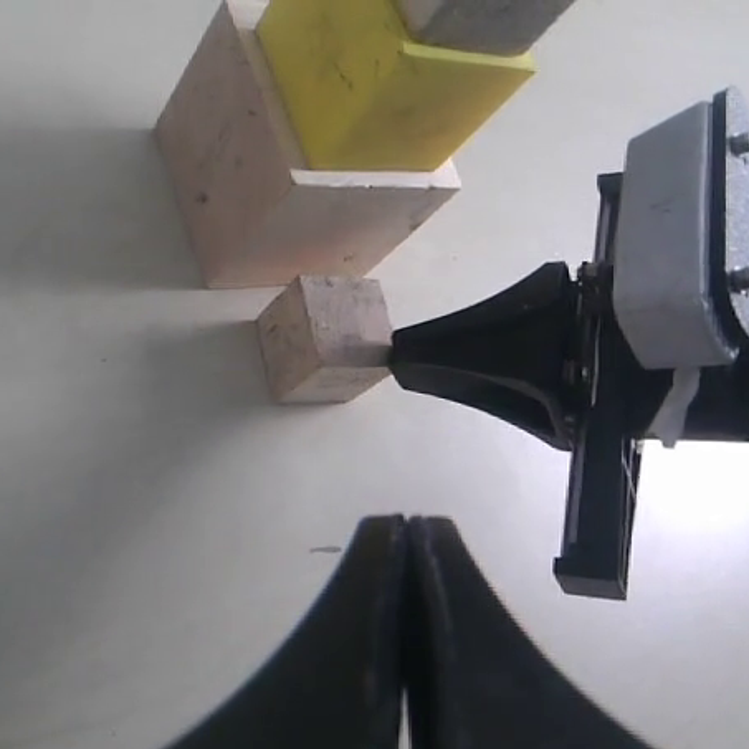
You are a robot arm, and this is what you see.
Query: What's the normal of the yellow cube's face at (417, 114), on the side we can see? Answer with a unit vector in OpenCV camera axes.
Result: [0.33, 0.91, -0.24]
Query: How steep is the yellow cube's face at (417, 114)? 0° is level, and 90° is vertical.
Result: 89 deg
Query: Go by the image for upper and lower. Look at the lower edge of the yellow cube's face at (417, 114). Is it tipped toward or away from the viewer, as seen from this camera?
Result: Away
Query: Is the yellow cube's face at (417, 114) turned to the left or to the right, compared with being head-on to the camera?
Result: Right
